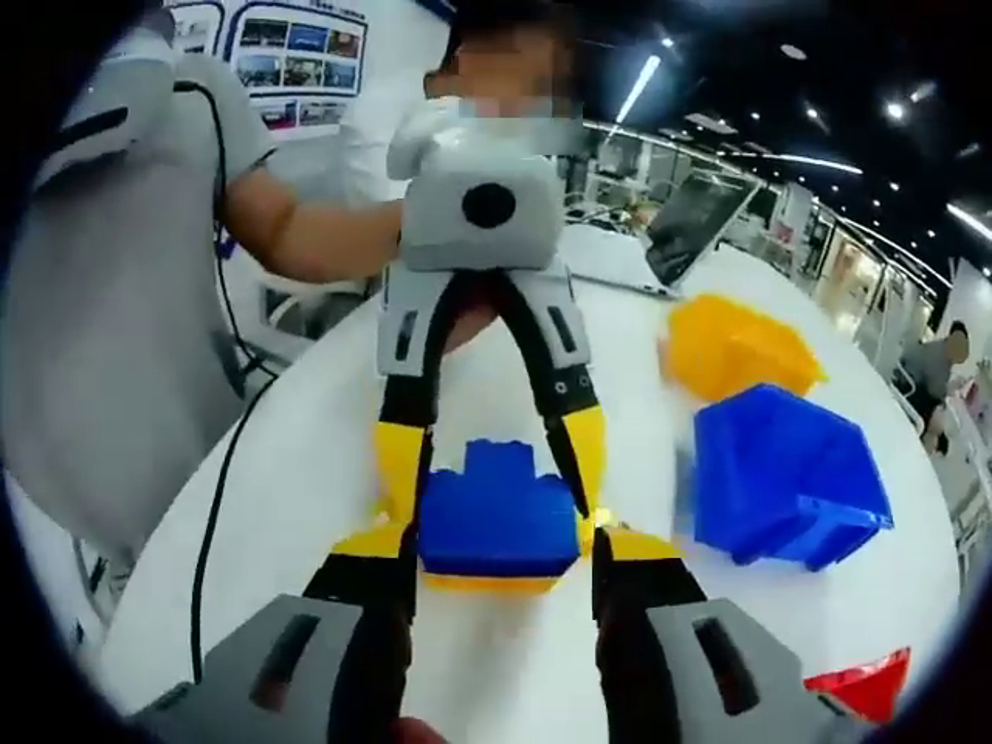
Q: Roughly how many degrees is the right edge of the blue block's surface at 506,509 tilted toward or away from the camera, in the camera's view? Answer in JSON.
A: {"direction": "away", "degrees": 3}
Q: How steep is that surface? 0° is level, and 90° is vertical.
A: 3 degrees
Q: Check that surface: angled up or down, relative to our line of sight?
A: up
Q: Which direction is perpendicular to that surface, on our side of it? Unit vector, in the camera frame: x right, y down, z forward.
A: (0.02, -0.78, -0.62)
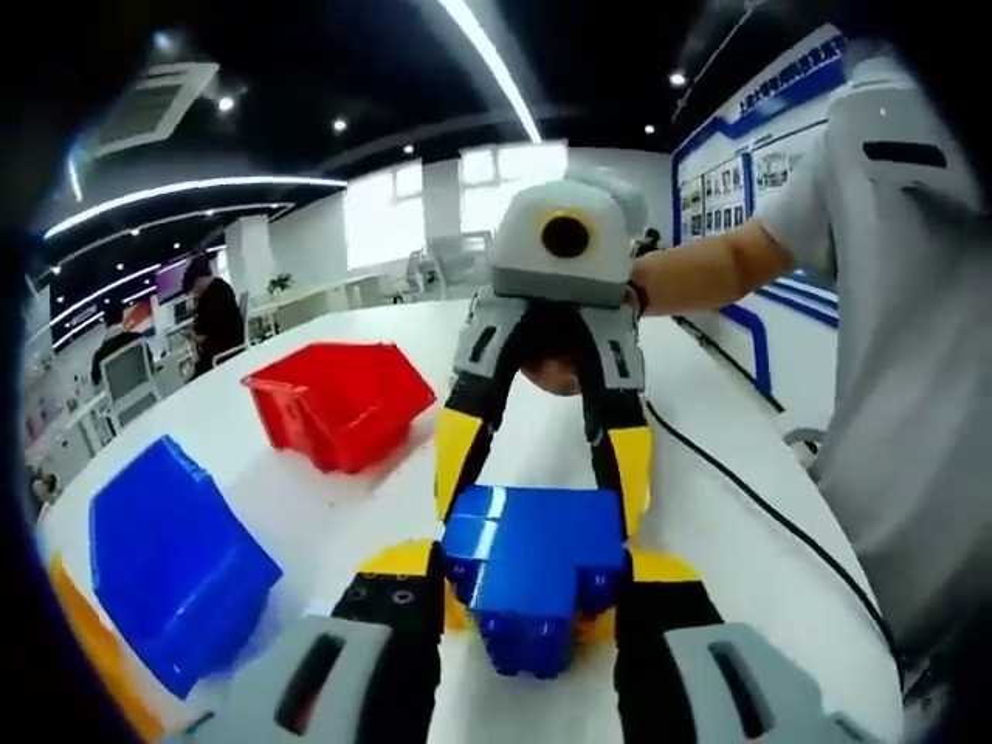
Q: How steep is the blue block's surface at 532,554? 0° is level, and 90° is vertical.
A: 2 degrees
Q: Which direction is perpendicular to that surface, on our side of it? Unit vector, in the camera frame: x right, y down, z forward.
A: (-0.10, -0.92, -0.38)
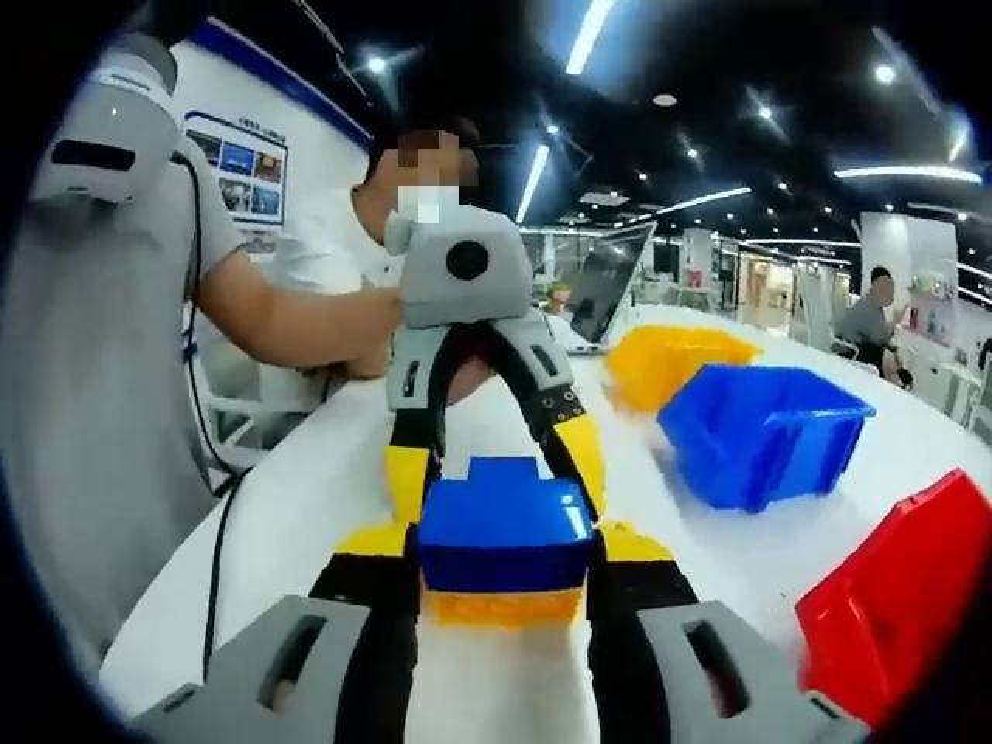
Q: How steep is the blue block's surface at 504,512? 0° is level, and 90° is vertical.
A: 1 degree
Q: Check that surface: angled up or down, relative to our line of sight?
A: up
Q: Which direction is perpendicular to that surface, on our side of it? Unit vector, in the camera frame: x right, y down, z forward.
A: (-0.01, -0.95, -0.31)
